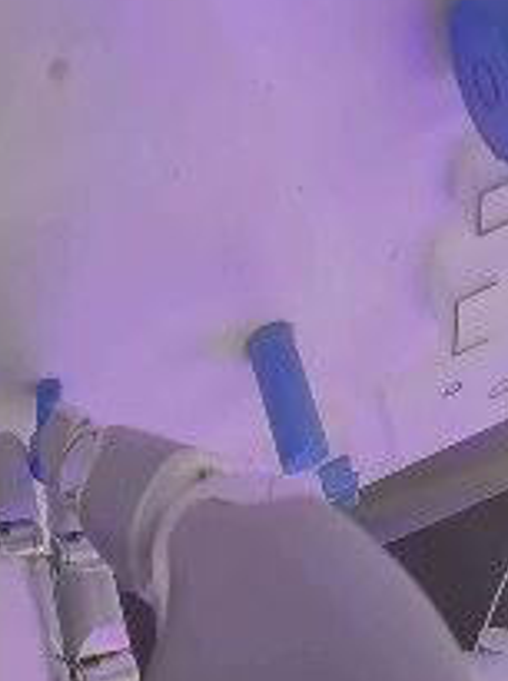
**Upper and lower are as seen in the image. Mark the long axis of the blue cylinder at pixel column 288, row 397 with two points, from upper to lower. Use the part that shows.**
column 264, row 326 and column 311, row 468

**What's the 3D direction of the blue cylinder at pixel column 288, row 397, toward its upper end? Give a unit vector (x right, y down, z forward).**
[-0.31, -0.76, 0.57]

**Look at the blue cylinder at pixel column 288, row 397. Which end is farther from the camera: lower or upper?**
upper

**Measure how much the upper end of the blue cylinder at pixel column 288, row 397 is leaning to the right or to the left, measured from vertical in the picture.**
left by 18°

